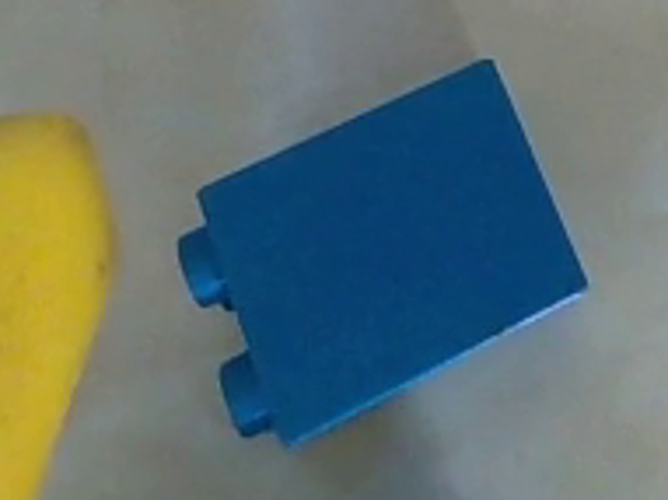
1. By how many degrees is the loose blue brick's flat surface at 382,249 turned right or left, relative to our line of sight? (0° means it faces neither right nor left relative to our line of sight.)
6° left
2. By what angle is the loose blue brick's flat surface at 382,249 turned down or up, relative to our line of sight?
5° up
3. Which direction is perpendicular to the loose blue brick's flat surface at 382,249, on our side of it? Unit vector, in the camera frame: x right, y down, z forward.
(-0.13, -0.09, -0.99)
